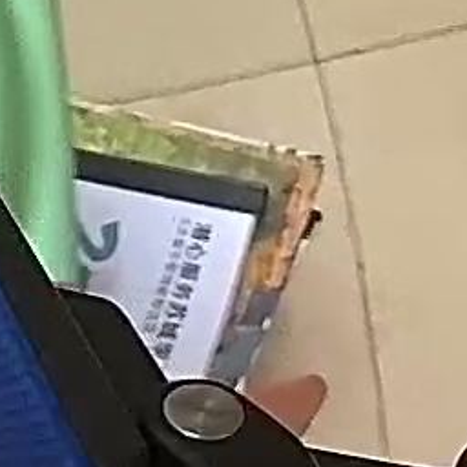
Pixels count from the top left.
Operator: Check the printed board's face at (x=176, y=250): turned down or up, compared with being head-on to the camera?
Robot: up
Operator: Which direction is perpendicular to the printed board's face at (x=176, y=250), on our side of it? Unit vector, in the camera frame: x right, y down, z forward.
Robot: x=0.02, y=-0.37, z=-0.93
